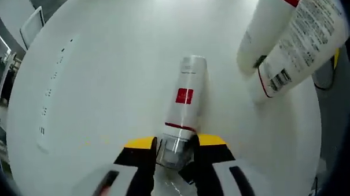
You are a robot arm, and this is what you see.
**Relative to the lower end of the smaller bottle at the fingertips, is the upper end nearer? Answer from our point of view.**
No.

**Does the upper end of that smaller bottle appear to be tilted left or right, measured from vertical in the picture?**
Right.

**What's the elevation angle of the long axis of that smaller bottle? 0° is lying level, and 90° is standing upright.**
2 deg.

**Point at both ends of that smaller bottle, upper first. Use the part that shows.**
(x=195, y=55) and (x=167, y=167)

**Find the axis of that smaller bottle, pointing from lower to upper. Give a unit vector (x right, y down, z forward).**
[0.25, -0.91, 0.33]

